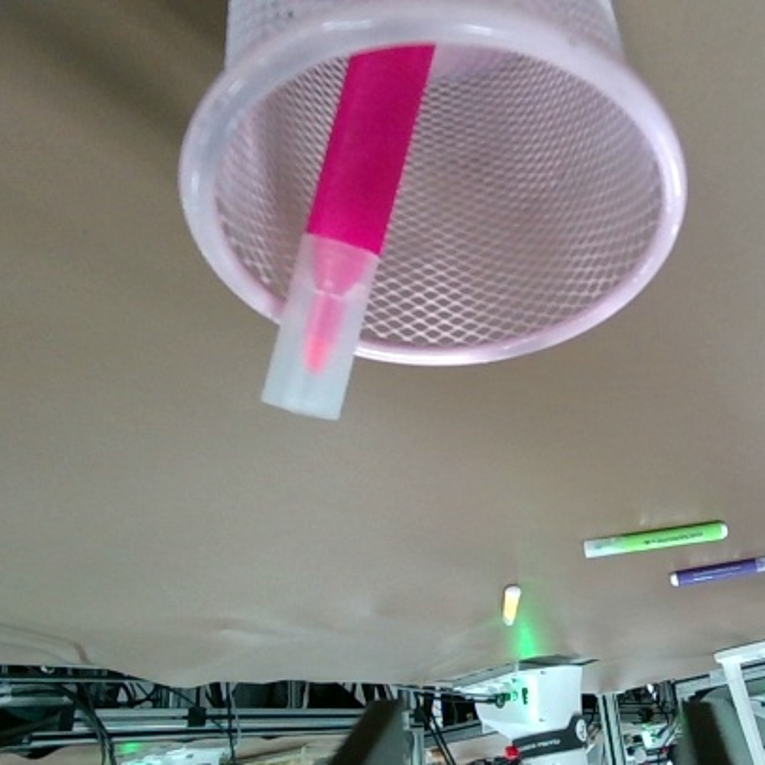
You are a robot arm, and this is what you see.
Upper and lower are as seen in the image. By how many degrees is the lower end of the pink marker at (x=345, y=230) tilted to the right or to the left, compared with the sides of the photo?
Left by 14 degrees.

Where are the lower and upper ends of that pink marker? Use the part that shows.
(x=300, y=413) and (x=395, y=30)

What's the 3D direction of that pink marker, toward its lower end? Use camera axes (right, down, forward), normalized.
x=-0.24, y=0.97, z=-0.05

